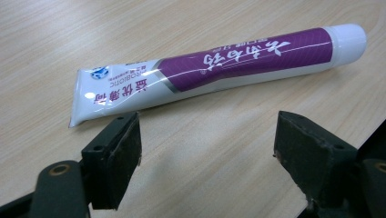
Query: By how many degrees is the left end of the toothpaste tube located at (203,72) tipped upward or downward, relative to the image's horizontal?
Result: 11 deg down.
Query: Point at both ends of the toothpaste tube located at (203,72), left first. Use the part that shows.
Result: (61,101) and (365,40)
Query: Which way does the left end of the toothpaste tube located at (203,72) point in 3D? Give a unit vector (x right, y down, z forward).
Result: (-0.98, 0.18, 0.08)
